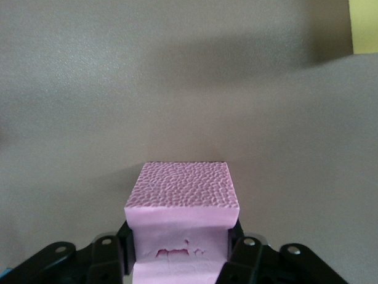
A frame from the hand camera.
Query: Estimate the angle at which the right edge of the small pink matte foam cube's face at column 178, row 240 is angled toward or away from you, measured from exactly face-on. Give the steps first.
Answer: Normal (right, down, forward): [0.00, 0.31, -0.95]
Result: 2° toward me.
